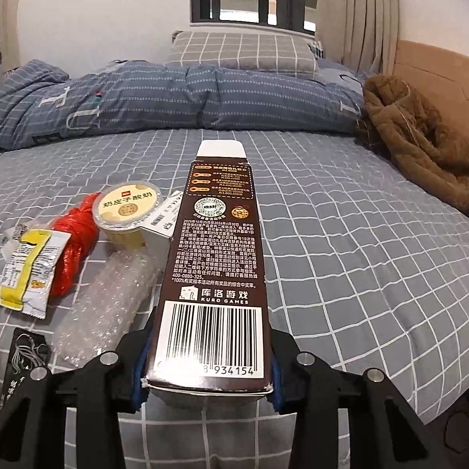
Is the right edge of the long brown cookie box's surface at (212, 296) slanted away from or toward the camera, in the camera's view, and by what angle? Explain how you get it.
Normal (right, down, forward): x=0.08, y=-0.72, z=-0.69
Result: Away from the camera by 1 degree.
